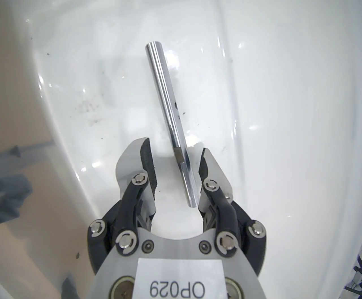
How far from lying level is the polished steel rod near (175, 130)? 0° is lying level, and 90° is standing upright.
0 deg
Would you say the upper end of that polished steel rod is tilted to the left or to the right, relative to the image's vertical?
To the left
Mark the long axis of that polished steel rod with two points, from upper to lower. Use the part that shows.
(152, 41) and (195, 206)
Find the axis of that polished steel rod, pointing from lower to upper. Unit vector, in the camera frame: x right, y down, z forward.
[-0.25, -0.94, -0.23]
